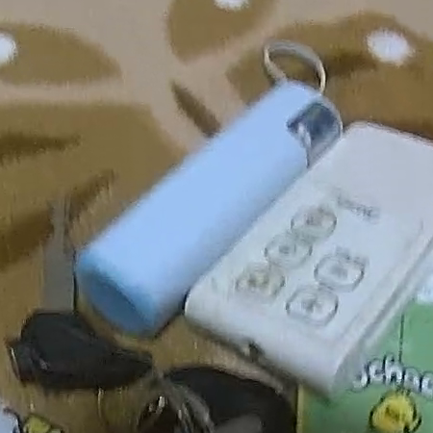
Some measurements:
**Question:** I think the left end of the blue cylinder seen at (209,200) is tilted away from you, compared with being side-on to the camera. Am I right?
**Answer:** no

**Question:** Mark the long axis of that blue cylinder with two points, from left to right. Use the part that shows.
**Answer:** (94,312) and (324,94)

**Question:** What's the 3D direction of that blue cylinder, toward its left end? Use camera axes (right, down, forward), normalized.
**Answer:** x=-0.59, y=0.59, z=-0.56

